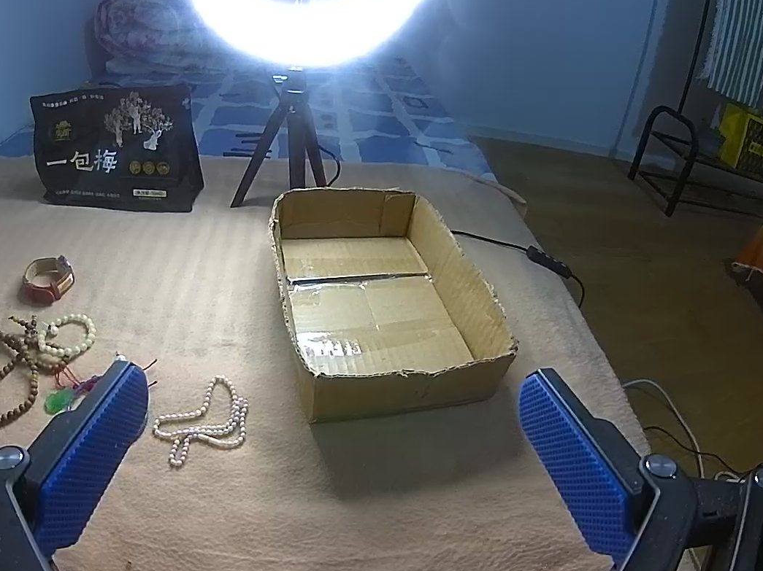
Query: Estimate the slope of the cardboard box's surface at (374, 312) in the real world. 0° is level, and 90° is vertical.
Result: 0°.
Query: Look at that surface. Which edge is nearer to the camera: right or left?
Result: Left.
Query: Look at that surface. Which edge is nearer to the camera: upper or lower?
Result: Lower.
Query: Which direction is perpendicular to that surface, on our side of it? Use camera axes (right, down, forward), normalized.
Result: [0.15, -0.77, -0.63]
